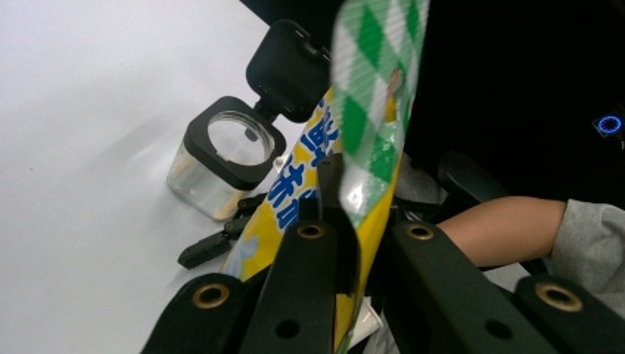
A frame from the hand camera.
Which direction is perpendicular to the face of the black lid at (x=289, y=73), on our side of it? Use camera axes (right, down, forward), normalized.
[-0.28, 0.54, -0.79]
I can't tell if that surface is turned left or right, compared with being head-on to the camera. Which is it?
Left.
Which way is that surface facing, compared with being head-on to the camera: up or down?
Down.
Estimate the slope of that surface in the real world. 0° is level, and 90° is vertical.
81°.
